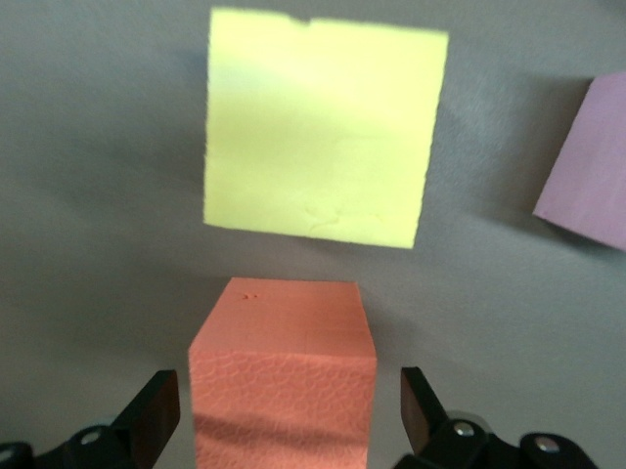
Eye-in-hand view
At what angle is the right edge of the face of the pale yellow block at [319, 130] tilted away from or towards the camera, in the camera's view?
1° towards

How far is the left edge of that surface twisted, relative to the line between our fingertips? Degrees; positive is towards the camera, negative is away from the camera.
-2

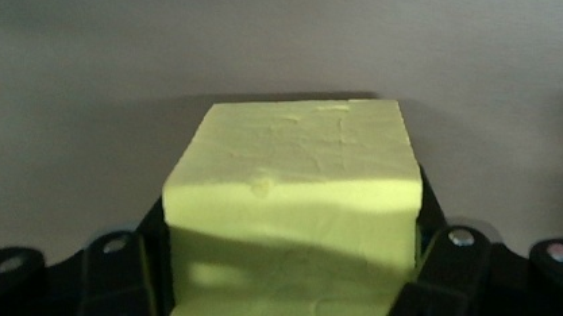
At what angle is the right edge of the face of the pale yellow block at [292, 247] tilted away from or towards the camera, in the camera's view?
4° towards

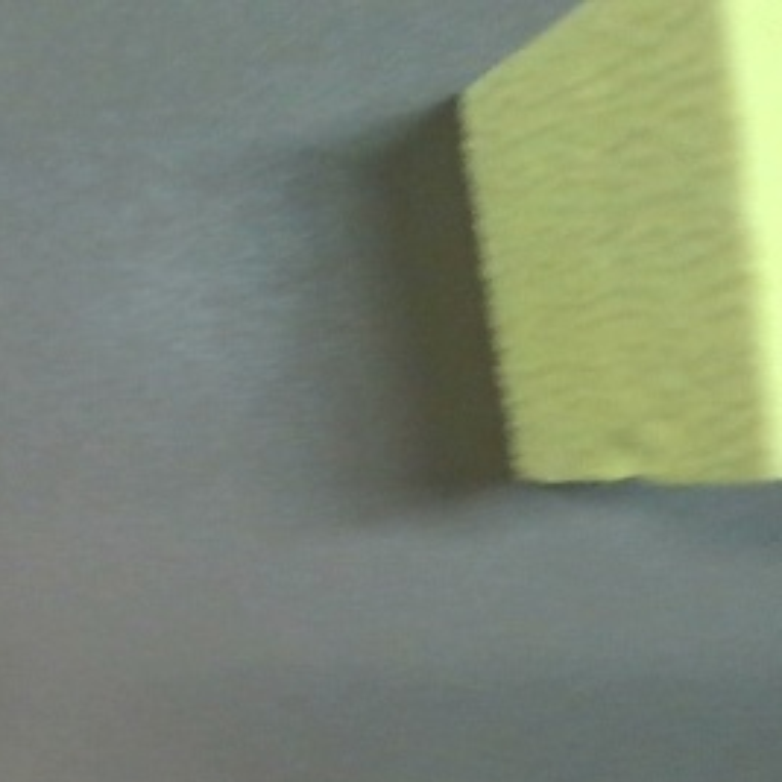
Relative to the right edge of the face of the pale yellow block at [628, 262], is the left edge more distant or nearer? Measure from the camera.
more distant

